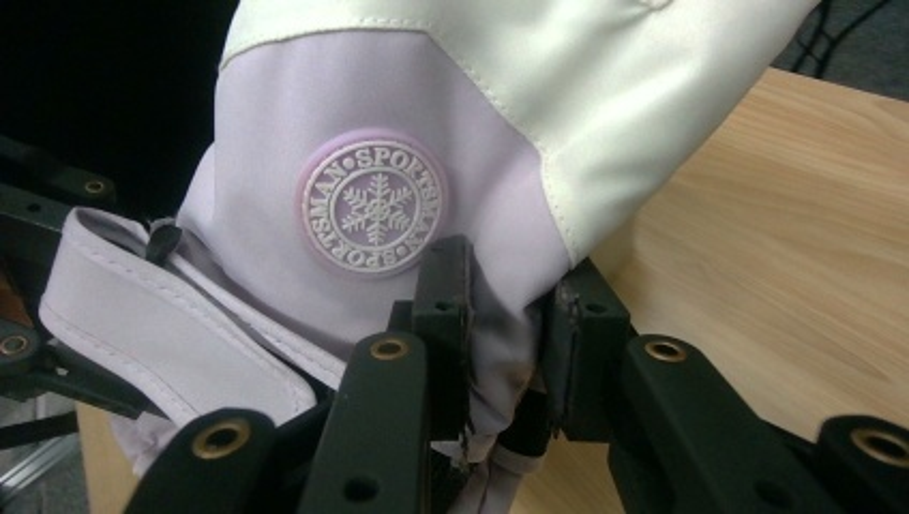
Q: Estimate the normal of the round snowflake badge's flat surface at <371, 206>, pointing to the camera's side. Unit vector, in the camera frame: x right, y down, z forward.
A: [0.07, 0.40, -0.91]
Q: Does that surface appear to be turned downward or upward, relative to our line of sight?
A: Downward
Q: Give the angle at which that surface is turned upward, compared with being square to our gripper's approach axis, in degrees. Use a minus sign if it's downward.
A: -7
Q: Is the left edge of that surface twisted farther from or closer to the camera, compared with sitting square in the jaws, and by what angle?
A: Closer to the camera by 4 degrees
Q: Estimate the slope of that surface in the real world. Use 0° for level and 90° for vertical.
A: 62 degrees
